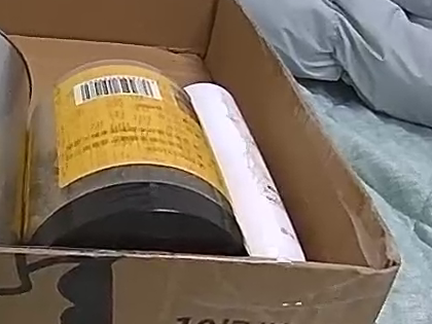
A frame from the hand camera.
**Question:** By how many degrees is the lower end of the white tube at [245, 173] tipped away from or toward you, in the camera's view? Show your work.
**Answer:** Ends: lower [281, 270]; upper [203, 78]
Axis, upper to lower (right, down, forward): [0.20, 0.54, -0.82]
Result: 55 deg toward

